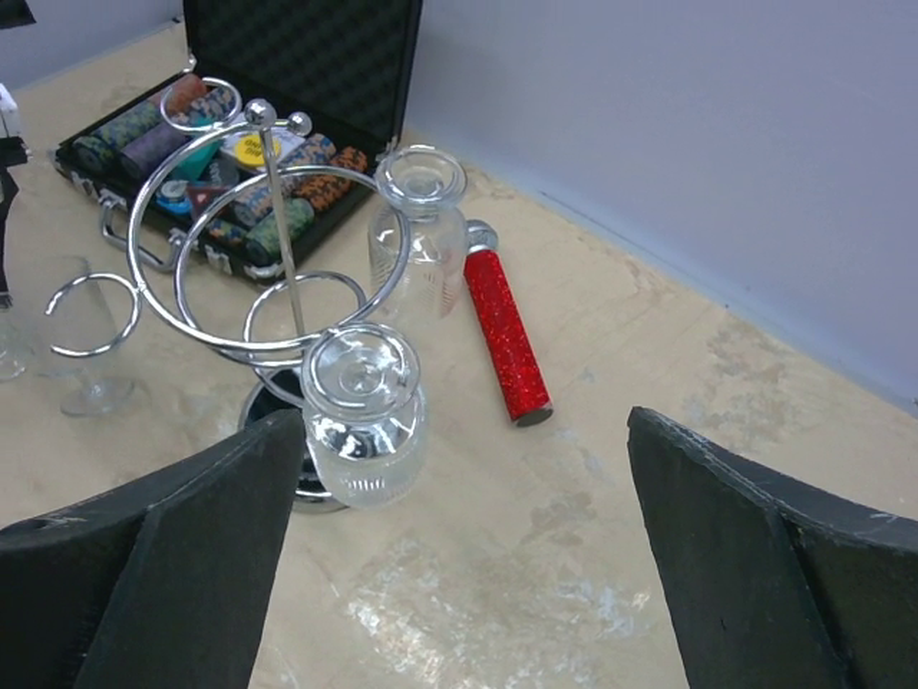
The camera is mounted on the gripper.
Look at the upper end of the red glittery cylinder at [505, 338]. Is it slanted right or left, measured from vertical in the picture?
left
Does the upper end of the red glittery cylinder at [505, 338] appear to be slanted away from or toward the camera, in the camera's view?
away from the camera
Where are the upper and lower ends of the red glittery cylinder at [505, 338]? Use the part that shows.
[474, 252] and [536, 423]
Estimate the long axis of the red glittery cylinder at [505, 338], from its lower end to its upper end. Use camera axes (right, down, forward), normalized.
(-0.25, -0.83, 0.50)
